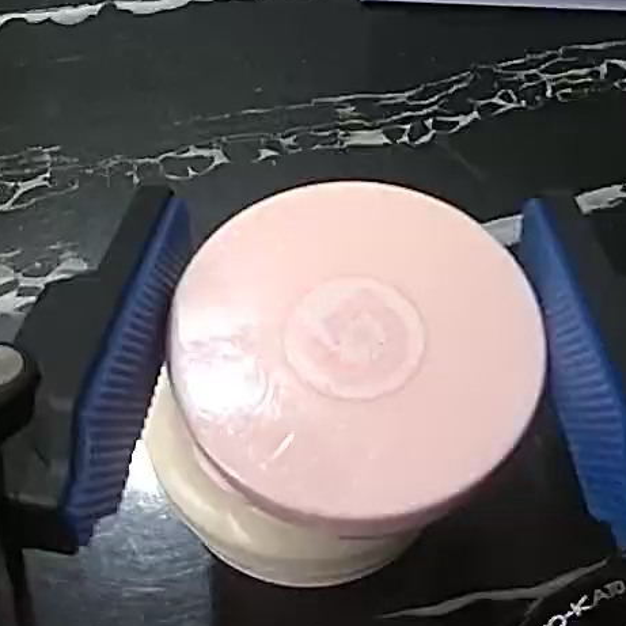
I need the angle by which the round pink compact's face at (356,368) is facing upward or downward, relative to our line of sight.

Upward by 20 deg

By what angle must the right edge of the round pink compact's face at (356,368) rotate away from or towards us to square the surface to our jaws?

Turn it towards us by 3 deg

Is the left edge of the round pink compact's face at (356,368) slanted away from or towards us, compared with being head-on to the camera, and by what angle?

Towards us by 4 deg

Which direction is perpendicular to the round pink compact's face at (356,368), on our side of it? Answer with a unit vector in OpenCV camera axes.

(0.02, -0.40, -0.92)

